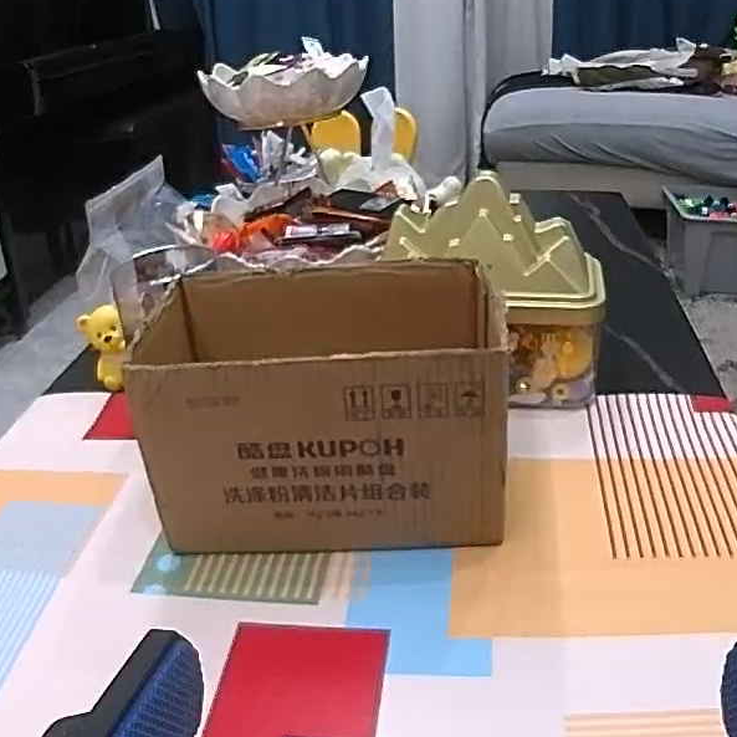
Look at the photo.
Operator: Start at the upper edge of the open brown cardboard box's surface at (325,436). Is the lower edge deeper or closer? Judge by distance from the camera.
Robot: Deeper
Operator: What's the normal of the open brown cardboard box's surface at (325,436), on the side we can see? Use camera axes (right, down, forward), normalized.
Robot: (-0.06, 0.50, -0.86)
